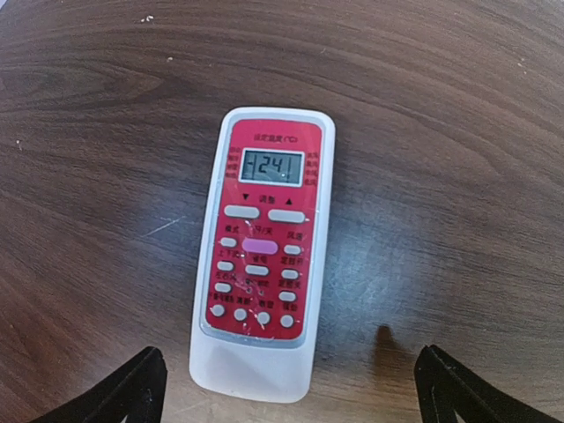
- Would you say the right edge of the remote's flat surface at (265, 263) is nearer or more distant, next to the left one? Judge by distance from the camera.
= Nearer.
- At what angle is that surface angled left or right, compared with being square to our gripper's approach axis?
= Left by 4°.
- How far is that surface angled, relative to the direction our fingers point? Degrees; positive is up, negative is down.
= 35
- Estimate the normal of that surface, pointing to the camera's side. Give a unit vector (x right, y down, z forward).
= x=-0.09, y=-0.19, z=-0.98
